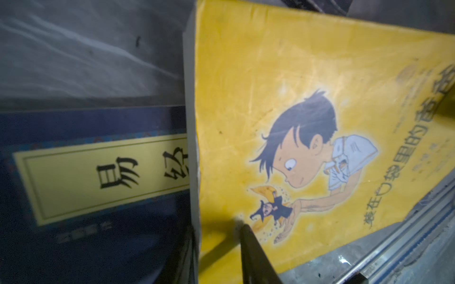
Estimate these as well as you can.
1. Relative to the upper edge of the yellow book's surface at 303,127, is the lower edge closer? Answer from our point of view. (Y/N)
N
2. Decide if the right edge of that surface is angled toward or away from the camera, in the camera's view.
Away
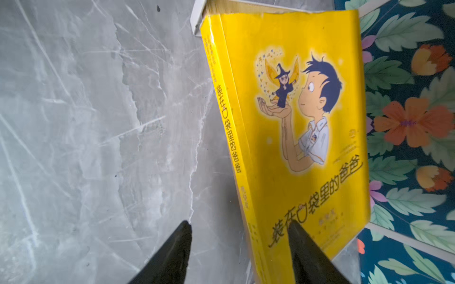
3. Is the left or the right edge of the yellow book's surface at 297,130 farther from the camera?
Right
